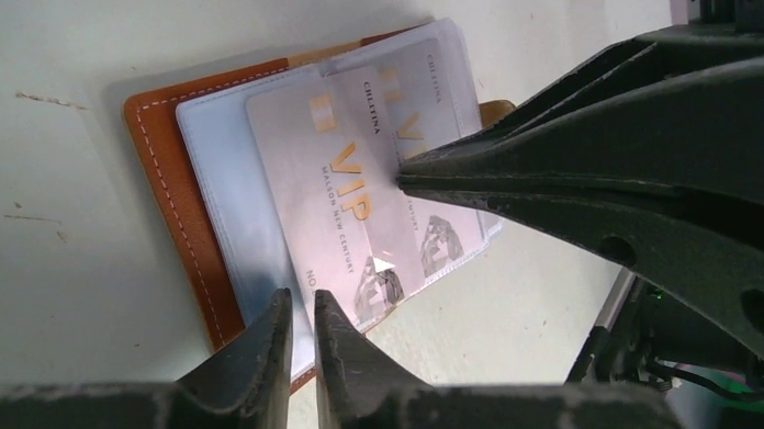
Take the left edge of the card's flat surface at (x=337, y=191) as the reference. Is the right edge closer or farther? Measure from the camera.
farther

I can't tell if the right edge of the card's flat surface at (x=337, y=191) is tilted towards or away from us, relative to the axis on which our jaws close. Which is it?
away from us

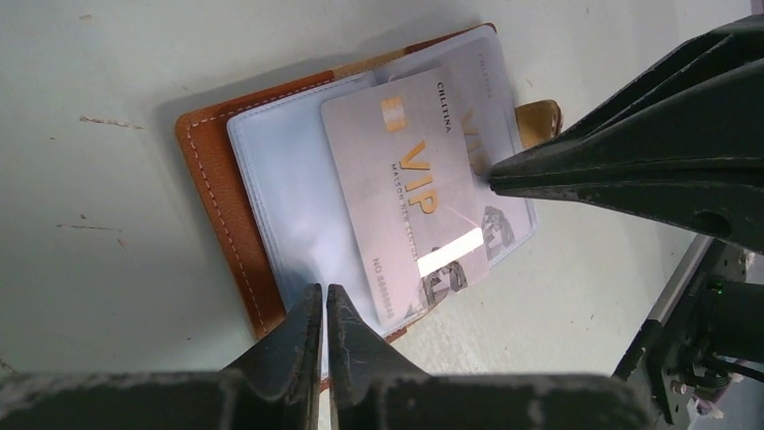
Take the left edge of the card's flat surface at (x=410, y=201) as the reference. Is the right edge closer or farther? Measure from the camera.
farther

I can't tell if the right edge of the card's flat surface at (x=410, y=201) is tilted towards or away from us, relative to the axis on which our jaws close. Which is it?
away from us

